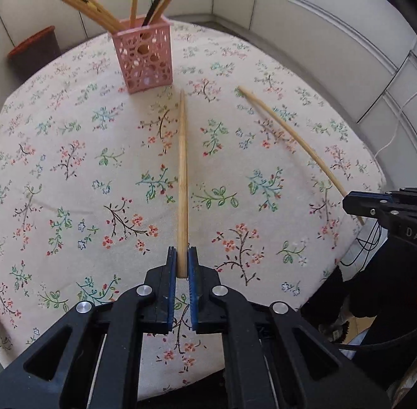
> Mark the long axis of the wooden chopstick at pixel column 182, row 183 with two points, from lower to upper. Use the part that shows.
column 182, row 277 and column 182, row 89
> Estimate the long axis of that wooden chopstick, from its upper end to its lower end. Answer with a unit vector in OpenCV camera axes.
(0.07, 0.85, -0.52)
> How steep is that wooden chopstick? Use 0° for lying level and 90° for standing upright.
13 deg.
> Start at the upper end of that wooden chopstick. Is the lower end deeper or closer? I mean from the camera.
Closer.
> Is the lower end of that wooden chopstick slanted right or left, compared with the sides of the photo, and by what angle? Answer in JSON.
{"direction": "none", "degrees": 0}
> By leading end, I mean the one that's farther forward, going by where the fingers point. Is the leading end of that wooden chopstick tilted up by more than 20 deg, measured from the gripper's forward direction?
Yes.
